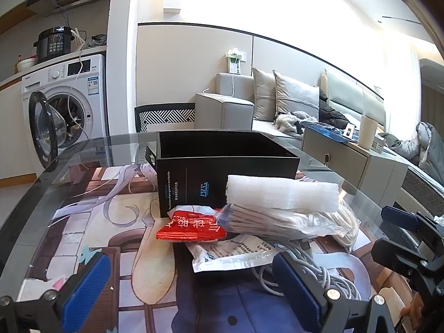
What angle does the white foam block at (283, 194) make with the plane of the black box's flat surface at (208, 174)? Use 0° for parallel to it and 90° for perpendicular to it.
21 degrees.

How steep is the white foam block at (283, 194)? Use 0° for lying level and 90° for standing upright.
3 degrees.

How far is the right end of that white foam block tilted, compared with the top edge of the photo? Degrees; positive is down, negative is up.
6

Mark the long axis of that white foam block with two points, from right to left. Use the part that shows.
(339, 200) and (226, 188)

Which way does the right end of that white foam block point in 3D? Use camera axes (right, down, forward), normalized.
x=1.00, y=0.07, z=-0.05

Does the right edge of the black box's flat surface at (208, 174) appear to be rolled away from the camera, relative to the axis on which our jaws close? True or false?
True.

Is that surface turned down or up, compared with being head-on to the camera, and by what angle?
Down by 25 degrees.

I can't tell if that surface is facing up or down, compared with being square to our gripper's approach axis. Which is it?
Down.

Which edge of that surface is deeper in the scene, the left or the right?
Right.

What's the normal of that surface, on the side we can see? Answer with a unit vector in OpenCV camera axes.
x=0.29, y=0.38, z=-0.88

